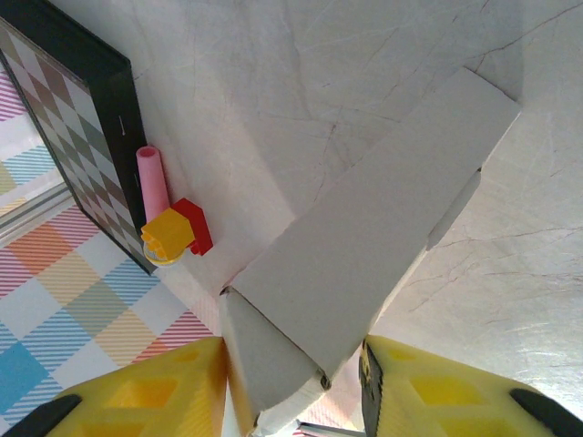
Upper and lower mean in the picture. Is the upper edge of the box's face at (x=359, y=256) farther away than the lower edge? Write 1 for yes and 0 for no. 1
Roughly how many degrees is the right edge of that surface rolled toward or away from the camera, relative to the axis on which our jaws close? 8° away from the camera
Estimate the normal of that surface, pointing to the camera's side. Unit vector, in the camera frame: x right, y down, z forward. [0.12, -0.49, -0.86]
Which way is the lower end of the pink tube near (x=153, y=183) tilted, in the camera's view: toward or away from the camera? away from the camera
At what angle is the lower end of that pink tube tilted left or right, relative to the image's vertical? 9° right
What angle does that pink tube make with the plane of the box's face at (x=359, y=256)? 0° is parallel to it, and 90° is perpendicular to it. 74°
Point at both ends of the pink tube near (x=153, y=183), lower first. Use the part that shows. (x=159, y=220) and (x=146, y=146)
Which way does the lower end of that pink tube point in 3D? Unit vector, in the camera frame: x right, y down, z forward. [-0.14, 0.71, 0.69]
